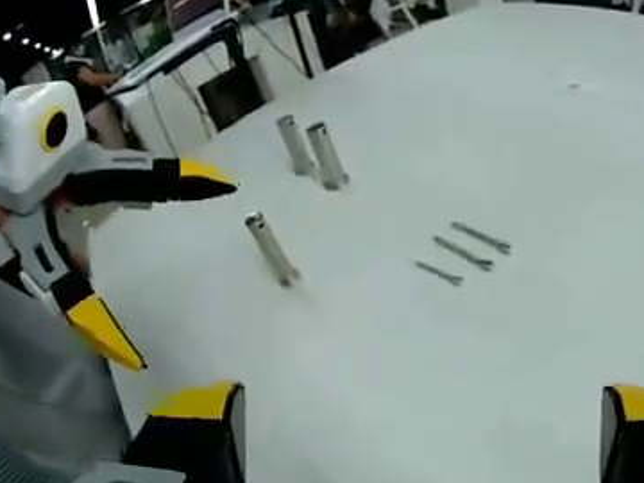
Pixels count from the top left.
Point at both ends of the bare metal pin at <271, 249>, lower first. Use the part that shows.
<292, 283> and <251, 214>
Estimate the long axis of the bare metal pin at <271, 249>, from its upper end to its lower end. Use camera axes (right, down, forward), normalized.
(0.33, 0.70, 0.63)
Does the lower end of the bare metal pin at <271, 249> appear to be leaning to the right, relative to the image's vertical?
yes
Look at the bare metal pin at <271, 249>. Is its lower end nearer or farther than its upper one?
farther
